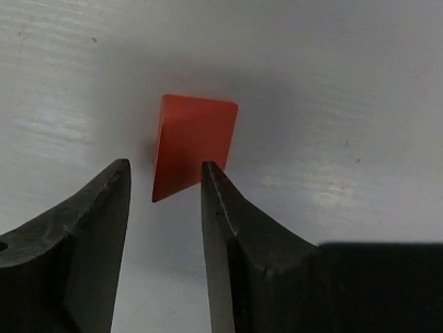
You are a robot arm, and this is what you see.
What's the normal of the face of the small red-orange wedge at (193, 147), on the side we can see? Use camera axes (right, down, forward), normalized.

(0.59, 0.37, -0.72)

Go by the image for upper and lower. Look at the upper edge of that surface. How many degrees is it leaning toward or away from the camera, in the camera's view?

24° toward the camera.

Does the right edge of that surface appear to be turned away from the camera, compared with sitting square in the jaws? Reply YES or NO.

YES

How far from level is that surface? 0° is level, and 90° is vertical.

29°.

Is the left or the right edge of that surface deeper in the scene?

The right edge.

